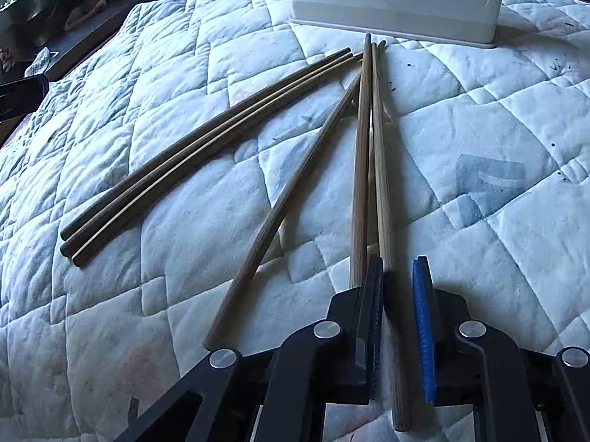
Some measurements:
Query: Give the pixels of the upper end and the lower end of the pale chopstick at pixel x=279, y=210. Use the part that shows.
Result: x=361, y=77 and x=208, y=349
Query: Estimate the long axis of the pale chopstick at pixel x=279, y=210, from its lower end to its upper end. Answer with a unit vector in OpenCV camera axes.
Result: (0.43, -0.80, 0.42)
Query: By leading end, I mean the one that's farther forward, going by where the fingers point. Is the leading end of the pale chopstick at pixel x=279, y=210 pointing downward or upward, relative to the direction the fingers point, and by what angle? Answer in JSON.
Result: {"direction": "up", "degrees": 36}
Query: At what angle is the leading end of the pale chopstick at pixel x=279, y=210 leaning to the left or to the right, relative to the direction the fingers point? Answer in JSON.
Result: {"direction": "right", "degrees": 20}
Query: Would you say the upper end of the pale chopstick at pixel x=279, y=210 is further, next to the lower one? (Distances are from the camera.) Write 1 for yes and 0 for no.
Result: 1
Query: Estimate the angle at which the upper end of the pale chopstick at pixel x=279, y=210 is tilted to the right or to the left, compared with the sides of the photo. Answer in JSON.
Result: {"direction": "right", "degrees": 29}
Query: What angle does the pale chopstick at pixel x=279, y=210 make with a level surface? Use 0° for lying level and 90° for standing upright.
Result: 1°.
